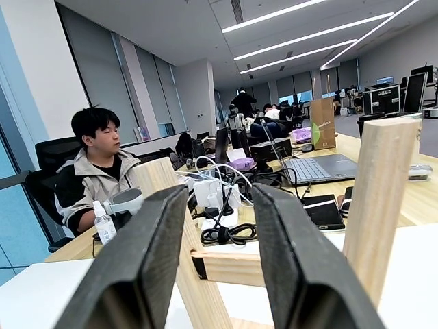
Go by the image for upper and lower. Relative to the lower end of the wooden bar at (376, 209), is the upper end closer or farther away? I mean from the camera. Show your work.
Ends: upper (391, 118); lower (360, 301)
Axis, lower to upper (right, down, forward): x=-0.07, y=-0.97, z=-0.23
Result: Closer.
